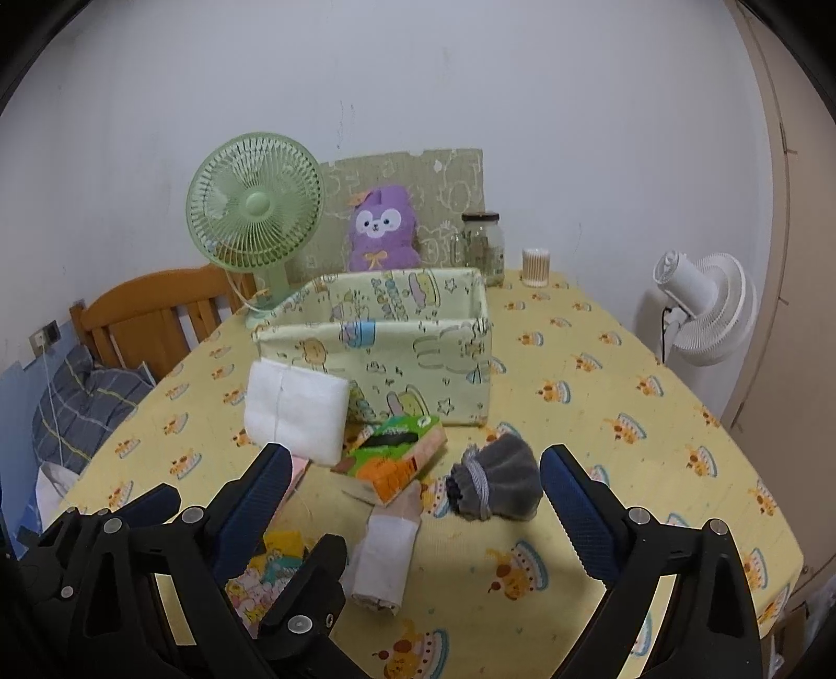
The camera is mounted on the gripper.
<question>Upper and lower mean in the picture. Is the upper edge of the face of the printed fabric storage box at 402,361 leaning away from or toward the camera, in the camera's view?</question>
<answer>toward the camera</answer>
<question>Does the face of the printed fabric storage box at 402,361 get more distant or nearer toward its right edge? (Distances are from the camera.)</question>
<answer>nearer</answer>
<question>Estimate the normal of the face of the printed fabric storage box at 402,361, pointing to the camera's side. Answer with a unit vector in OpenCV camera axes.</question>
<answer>(-0.10, 0.47, -0.88)</answer>
